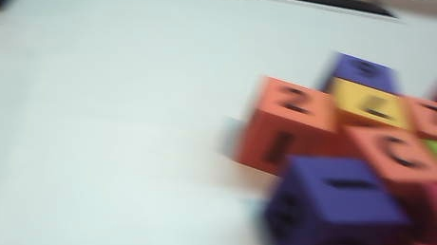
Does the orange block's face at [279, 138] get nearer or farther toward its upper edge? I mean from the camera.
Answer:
Nearer
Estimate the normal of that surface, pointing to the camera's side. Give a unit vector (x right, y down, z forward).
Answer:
[-0.15, 0.55, -0.82]
